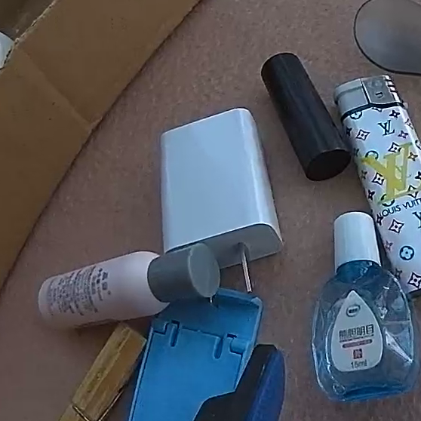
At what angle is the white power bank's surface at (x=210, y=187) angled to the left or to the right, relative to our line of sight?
23° left
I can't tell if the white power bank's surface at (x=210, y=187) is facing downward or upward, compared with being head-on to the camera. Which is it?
Up
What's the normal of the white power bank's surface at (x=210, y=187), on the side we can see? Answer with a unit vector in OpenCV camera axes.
[-0.35, -0.44, -0.83]
